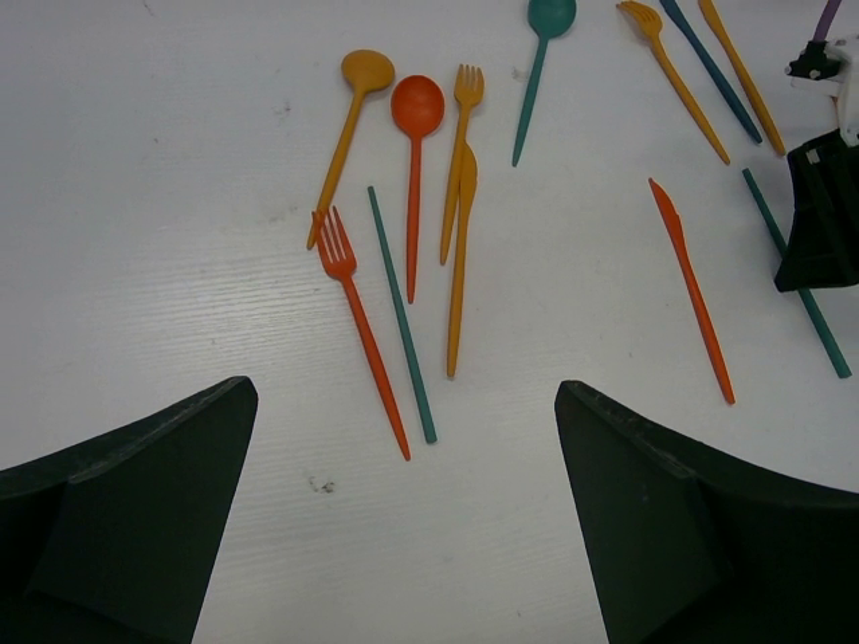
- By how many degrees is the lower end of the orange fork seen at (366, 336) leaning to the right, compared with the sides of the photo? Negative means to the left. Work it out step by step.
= Ends: lower (410, 459); upper (321, 210)
Result: 20
